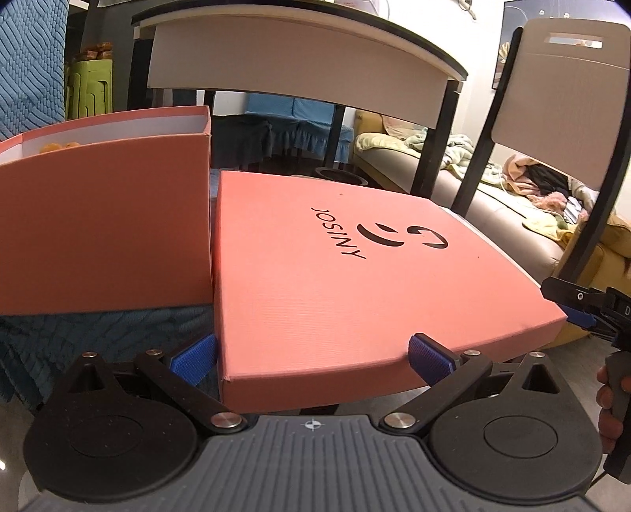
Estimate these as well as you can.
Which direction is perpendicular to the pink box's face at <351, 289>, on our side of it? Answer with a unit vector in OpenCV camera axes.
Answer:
x=0.19, y=-0.86, z=-0.47
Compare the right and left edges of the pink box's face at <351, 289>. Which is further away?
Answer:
the right edge
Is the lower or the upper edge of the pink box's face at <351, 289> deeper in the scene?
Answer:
the upper edge
